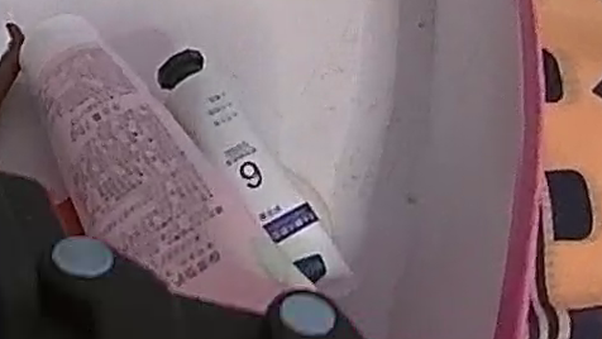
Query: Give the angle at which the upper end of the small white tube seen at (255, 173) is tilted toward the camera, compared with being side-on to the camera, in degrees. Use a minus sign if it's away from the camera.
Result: -10
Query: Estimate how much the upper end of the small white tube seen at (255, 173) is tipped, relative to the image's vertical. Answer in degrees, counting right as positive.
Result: -36
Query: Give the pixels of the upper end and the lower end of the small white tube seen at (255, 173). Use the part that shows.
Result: (169, 57) and (335, 289)
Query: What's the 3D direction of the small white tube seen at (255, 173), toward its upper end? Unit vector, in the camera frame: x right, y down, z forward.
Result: (-0.62, -0.77, 0.14)
